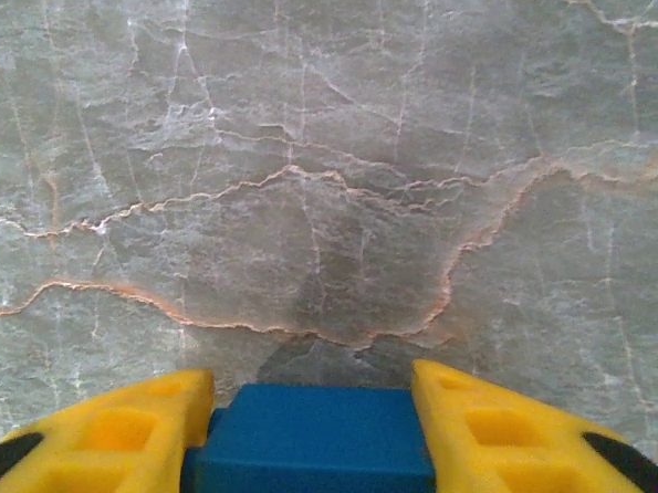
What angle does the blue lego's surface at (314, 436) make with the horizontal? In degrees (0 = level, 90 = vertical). 86°
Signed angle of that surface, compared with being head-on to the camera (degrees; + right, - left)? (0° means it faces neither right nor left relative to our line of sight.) 4
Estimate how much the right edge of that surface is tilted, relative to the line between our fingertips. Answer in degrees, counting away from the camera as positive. 2
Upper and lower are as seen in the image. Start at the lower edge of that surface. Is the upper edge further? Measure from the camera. Yes
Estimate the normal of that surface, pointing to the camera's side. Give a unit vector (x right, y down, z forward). [0.04, -0.99, -0.15]
